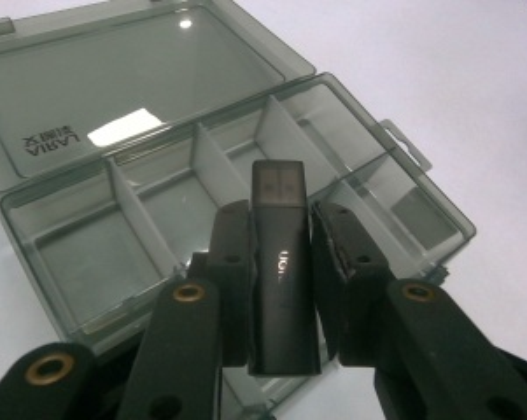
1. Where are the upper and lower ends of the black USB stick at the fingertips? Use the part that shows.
x=276, y=161 and x=285, y=375
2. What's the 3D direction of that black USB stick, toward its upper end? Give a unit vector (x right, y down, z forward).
x=-0.02, y=-0.83, z=0.56
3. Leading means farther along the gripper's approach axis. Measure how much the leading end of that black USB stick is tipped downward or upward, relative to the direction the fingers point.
38° up.
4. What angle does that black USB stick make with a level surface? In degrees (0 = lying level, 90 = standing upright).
6°.
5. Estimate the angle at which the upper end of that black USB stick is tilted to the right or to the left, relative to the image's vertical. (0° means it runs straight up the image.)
3° left.
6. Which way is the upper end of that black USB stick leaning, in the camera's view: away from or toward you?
Away.
